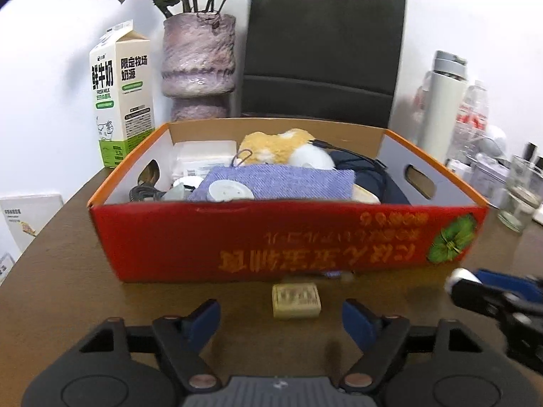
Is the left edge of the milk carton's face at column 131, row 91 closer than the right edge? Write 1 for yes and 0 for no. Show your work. Normal (right, down, forward): [0.93, 0.22, -0.31]
Result: 1
